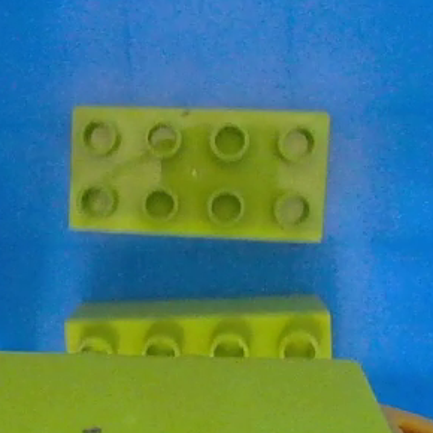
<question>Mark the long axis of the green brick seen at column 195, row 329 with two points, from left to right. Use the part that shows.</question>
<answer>column 66, row 328 and column 331, row 329</answer>
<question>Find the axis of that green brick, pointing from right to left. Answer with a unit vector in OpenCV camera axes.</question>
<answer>(-1.00, 0.01, -0.07)</answer>
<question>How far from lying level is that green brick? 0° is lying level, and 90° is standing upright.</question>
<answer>4 degrees</answer>
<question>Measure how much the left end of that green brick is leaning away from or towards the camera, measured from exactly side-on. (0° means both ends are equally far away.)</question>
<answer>towards by 2 degrees</answer>
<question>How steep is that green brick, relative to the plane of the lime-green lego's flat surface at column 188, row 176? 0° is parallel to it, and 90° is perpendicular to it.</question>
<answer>4 degrees</answer>
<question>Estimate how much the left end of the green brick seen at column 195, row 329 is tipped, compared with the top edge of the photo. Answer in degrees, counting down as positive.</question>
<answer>0</answer>
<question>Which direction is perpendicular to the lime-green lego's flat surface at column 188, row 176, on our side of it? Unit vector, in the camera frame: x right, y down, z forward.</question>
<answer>(0.01, 0.08, -1.00)</answer>
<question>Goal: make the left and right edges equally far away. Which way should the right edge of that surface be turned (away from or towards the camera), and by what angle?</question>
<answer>turn it away from the camera by 2 degrees</answer>
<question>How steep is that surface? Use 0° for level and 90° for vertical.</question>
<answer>1 degree</answer>
